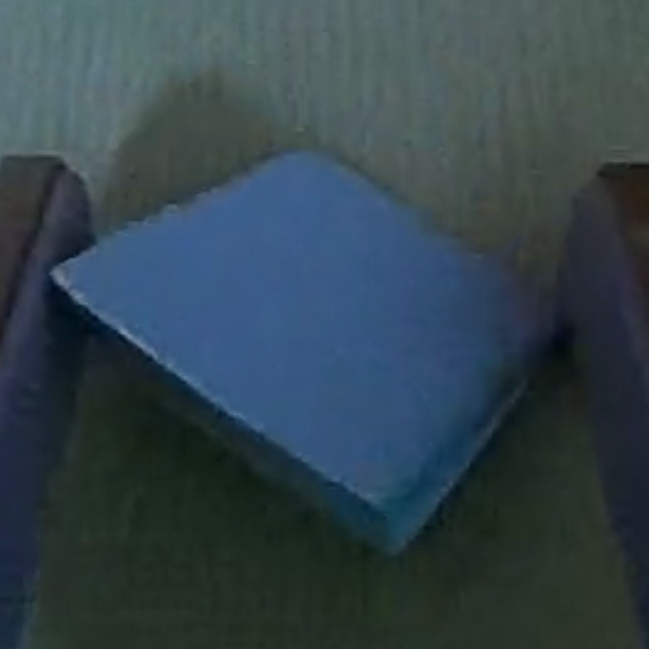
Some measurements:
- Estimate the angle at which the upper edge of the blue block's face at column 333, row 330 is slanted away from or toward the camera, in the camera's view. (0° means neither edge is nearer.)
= 32 deg away
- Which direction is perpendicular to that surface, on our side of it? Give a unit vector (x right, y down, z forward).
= [0.18, -0.52, -0.84]
